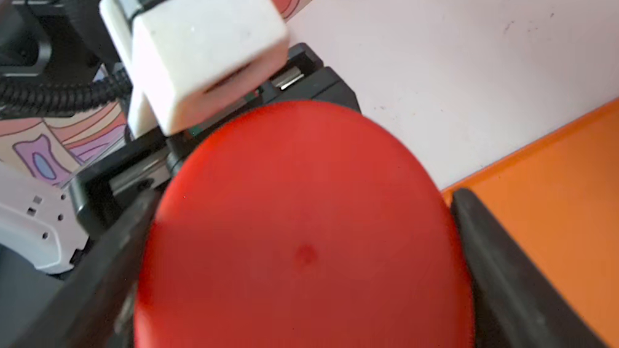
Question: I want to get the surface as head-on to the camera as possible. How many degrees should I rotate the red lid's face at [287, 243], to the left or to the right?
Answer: 0 degrees

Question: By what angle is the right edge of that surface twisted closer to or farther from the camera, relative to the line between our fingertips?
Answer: farther from the camera by 2 degrees

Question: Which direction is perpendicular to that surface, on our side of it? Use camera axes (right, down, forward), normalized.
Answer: (0.04, -0.20, -0.98)

